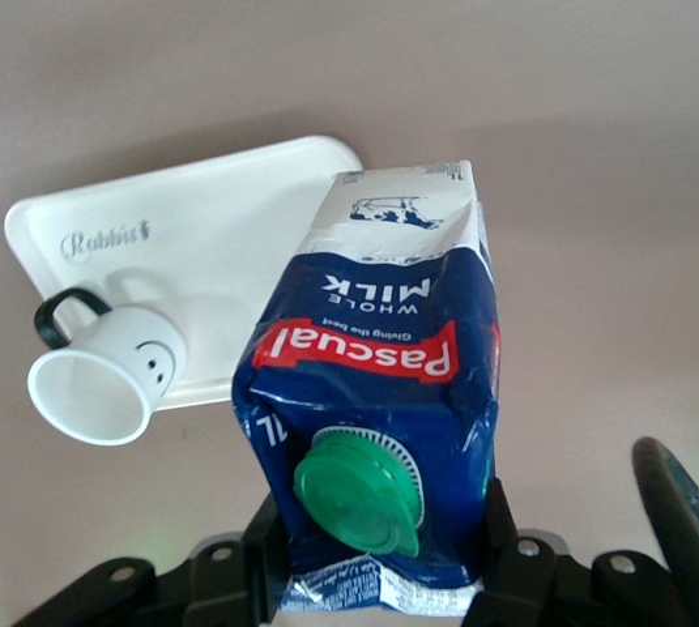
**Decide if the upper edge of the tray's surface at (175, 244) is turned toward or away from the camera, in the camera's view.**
Toward

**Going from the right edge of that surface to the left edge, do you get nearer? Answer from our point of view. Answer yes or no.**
No

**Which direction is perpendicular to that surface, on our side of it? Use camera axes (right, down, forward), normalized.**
(-0.18, 0.48, -0.86)

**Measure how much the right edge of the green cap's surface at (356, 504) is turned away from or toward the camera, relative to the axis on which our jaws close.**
15 degrees toward

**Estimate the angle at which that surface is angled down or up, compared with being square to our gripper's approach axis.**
18 degrees down

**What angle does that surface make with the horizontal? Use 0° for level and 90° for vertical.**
12 degrees

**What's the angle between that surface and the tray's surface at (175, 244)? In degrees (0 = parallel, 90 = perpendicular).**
11 degrees

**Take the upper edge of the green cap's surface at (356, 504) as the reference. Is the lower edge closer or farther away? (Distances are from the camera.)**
Farther away

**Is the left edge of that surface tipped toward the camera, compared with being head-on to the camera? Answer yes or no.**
No

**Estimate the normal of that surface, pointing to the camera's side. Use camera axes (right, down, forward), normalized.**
(-0.36, 0.40, -0.84)

